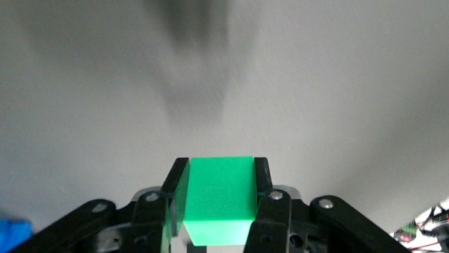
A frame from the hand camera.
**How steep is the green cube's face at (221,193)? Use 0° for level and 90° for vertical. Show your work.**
Normal (right, down, forward): [-0.11, -0.69, -0.72]
Up: [0.04, 0.82, -0.57]
Result: 81°.

